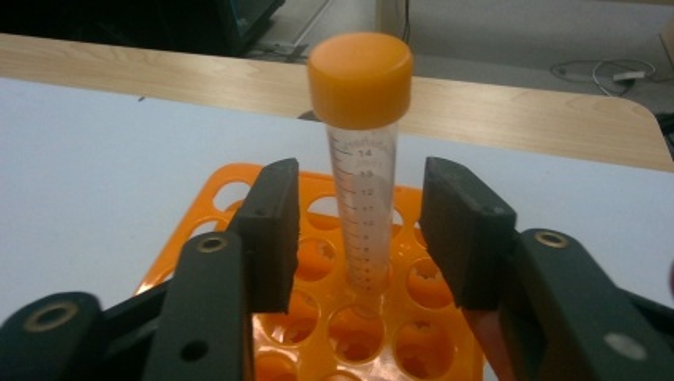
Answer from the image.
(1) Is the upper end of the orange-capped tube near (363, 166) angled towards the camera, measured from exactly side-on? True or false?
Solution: true
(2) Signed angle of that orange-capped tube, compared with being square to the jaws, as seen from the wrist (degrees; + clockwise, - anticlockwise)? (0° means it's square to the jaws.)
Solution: -6
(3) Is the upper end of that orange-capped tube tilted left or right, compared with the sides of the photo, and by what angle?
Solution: left by 2 degrees
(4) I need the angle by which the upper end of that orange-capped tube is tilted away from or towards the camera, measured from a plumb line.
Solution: away by 4 degrees
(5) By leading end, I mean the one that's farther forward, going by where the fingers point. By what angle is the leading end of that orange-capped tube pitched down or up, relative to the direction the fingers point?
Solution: down by 60 degrees
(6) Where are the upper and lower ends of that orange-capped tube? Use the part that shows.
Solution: (358, 33) and (368, 293)
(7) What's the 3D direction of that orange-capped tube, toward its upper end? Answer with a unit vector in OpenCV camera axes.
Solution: (-0.08, -0.67, -0.74)
